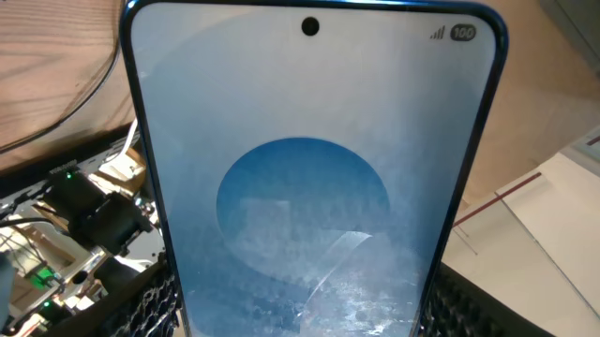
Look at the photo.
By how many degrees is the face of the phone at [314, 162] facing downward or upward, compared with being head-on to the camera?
23 degrees down.
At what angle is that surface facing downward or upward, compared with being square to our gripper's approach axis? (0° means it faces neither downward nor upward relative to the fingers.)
1 degree up.
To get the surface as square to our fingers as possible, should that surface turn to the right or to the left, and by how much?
Turn it 2 degrees right.
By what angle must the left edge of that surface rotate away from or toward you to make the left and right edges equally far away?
0 degrees.
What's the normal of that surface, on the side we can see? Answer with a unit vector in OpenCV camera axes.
x=-0.05, y=0.42, z=-0.91
